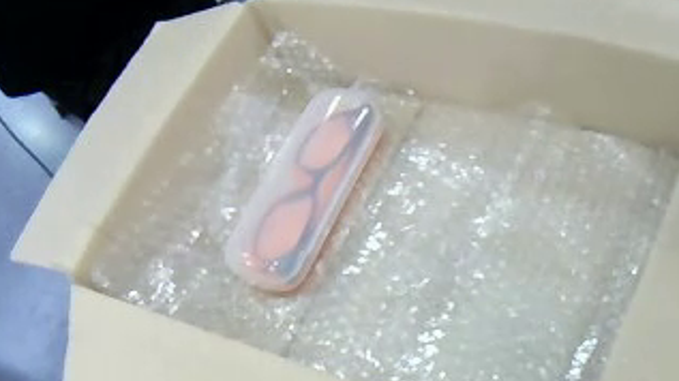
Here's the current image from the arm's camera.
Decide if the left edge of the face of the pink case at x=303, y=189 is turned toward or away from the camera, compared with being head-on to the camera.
away
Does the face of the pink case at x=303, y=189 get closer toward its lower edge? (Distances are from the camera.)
yes
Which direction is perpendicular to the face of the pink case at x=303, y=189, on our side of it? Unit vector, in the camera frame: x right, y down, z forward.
x=-0.30, y=-0.53, z=-0.79
